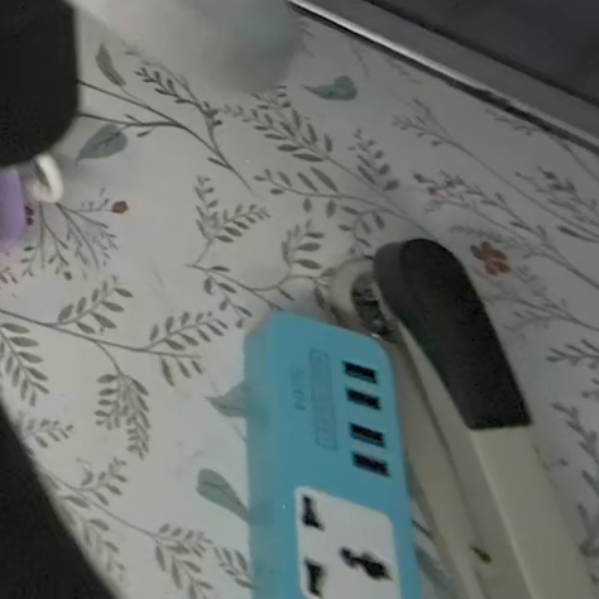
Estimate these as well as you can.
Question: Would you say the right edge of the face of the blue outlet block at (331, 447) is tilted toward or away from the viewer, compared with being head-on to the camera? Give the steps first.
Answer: Normal (right, down, forward): x=0.35, y=-0.31, z=-0.89
Result: Away

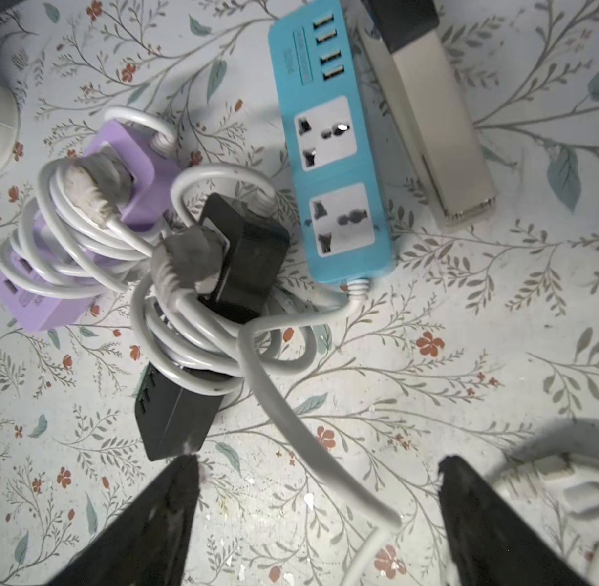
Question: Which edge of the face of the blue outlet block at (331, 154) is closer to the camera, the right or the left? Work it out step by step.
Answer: Normal (right, down, forward): x=-0.39, y=-0.03, z=-0.92
Result: Right

